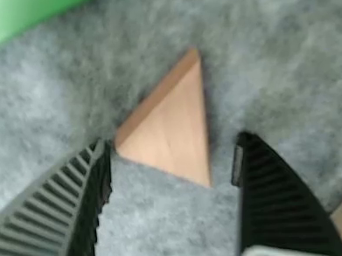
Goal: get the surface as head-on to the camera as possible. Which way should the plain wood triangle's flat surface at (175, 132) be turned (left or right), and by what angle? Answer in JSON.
{"turn": "left", "degrees": 5}

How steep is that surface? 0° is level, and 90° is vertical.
3 degrees

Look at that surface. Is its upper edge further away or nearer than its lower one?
Nearer

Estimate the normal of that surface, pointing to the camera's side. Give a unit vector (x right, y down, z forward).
[0.05, 0.71, -0.70]

